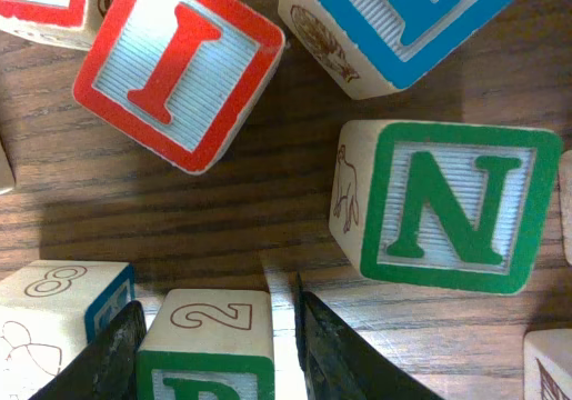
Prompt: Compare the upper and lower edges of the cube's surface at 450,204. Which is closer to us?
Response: upper

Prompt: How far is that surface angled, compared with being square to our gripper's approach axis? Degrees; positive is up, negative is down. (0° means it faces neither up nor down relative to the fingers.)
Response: 14

